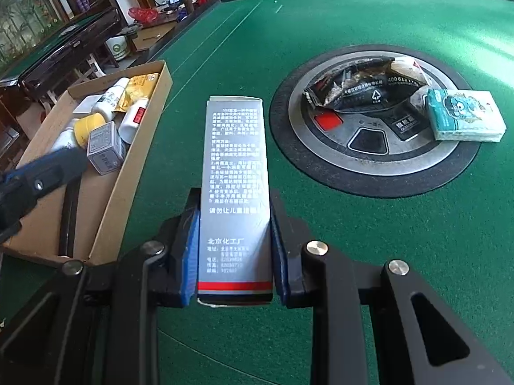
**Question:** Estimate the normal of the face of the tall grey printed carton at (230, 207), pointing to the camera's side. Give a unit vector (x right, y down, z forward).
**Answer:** x=0.07, y=-0.41, z=-0.91

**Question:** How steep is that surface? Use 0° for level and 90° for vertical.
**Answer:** 21°

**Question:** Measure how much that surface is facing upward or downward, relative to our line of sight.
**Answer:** 21° upward

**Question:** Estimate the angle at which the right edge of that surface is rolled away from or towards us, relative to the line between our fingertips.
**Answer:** 0°

